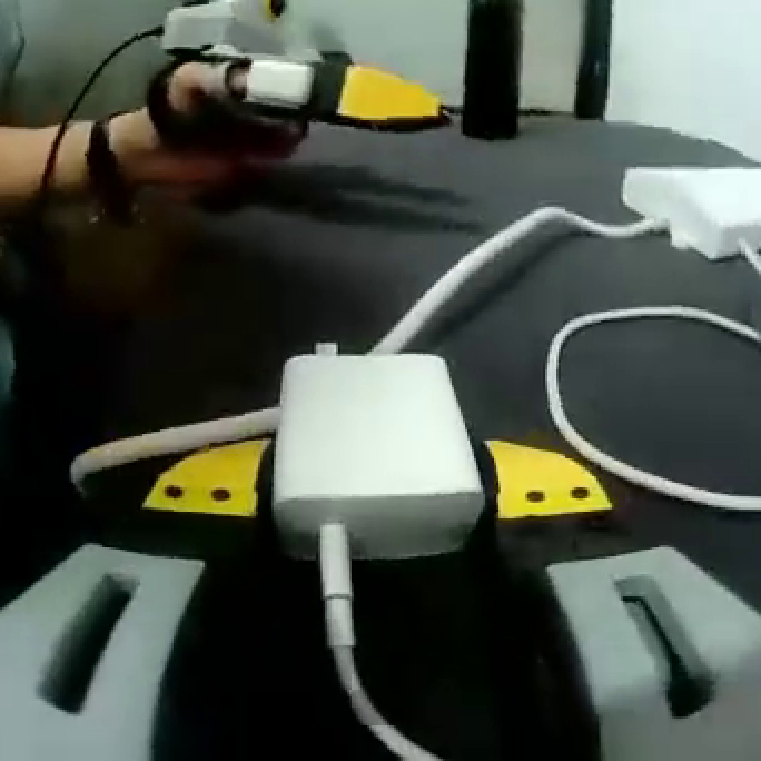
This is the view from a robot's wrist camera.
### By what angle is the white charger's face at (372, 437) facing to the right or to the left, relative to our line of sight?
0 deg.

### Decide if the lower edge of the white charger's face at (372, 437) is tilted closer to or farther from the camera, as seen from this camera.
Closer.

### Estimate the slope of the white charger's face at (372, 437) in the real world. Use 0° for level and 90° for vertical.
3 deg.

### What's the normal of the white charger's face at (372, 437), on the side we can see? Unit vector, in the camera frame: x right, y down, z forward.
x=0.01, y=-0.77, z=-0.64

